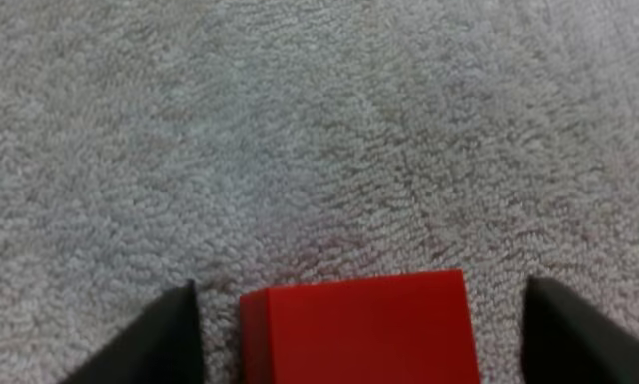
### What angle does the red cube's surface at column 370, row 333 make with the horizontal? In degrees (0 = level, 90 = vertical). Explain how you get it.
Normal (right, down, forward): (0.25, -0.28, -0.93)
Up: (0.24, -0.18, -0.95)
Result: 6°

